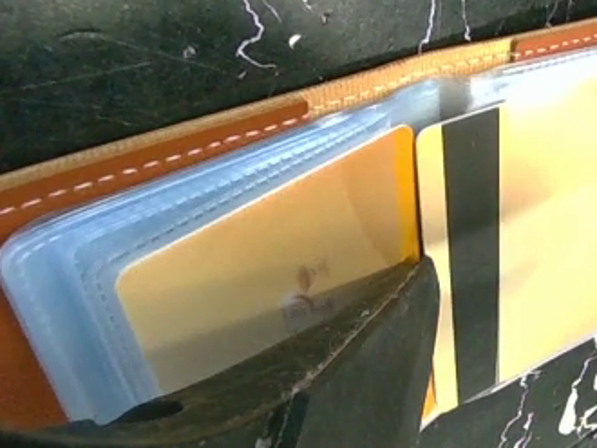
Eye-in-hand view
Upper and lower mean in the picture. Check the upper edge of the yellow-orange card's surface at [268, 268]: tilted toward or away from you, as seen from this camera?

Toward

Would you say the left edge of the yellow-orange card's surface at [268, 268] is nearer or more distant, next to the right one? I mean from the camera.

Nearer

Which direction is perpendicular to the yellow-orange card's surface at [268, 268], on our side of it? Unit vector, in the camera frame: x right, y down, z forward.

[0.52, 0.39, -0.76]

